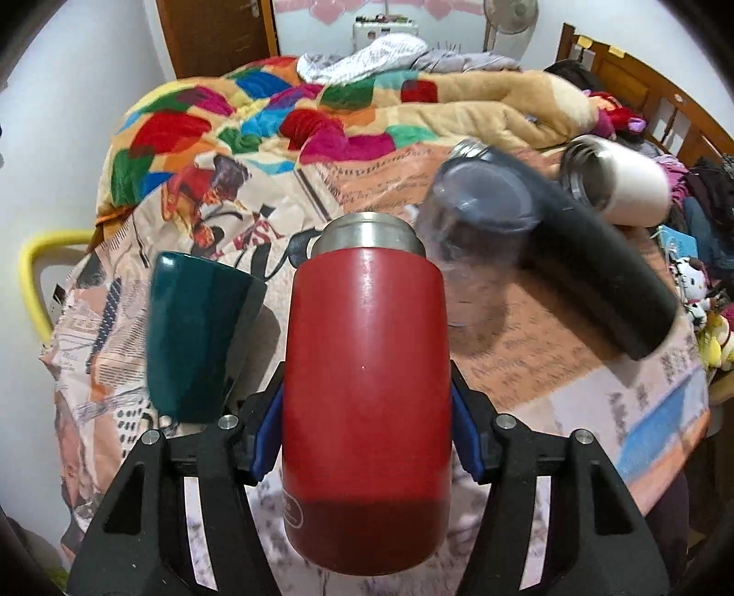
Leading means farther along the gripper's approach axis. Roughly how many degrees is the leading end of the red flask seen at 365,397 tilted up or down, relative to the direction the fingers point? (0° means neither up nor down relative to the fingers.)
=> up by 53°
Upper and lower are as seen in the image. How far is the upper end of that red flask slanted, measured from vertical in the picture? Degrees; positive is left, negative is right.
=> -1
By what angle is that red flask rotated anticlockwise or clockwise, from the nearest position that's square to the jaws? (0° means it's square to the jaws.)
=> clockwise by 1°
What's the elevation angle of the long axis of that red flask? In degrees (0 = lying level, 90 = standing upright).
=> 6°
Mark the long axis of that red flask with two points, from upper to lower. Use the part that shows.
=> 368,213 and 362,575
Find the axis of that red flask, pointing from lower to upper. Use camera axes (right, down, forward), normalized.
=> (0.02, -0.93, 0.36)
